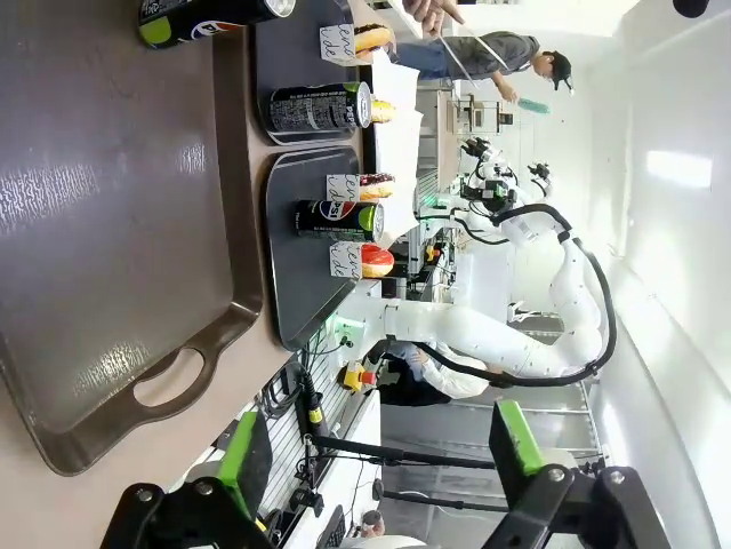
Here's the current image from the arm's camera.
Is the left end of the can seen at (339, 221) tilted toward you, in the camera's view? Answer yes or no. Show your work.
Ends: left (295, 215); right (383, 227)
Axis, right to left (right, down, forward): (-0.89, -0.18, 0.41)
Result: No.
